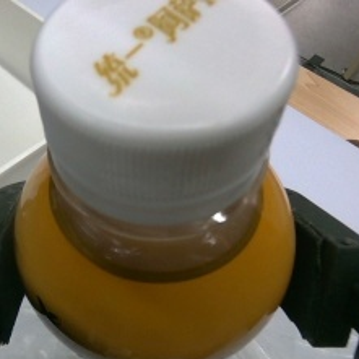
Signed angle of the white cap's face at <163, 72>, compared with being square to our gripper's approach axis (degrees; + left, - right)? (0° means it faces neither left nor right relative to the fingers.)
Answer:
2
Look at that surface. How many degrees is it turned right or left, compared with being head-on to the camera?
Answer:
right by 6 degrees
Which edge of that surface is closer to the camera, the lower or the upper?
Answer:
lower
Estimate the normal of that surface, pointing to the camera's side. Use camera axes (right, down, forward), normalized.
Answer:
[0.12, -0.47, -0.88]
